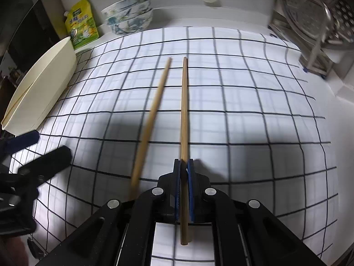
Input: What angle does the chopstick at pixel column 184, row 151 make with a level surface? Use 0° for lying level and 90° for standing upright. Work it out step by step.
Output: Ends: lower column 183, row 245; upper column 184, row 57
Axis, upper to lower (right, down, forward): [-0.03, 0.90, -0.44]
Up: [-0.12, -0.43, -0.89]
Result: 1°.
